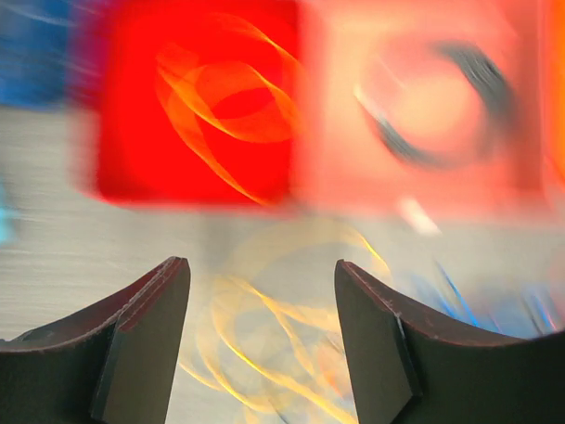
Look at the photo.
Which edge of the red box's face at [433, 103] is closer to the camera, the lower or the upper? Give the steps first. Normal (right, down, forward): (-0.06, -0.09, -0.99)
Result: Lower.
